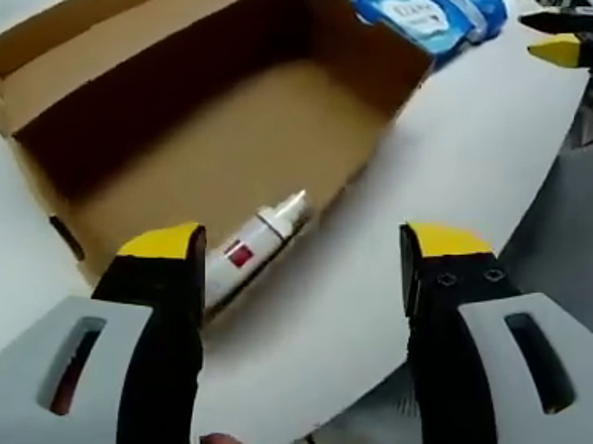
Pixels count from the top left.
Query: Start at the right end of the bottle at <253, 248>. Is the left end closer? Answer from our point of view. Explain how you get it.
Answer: Ends: left <197, 299>; right <307, 194>
Axis, right to left (right, down, forward): x=-0.63, y=0.68, z=-0.39
Result: yep
